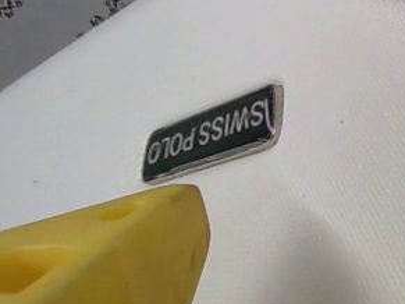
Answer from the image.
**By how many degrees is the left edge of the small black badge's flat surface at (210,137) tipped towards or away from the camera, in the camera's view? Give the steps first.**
Normal (right, down, forward): [-0.80, -0.24, -0.55]
Result: 55 deg away

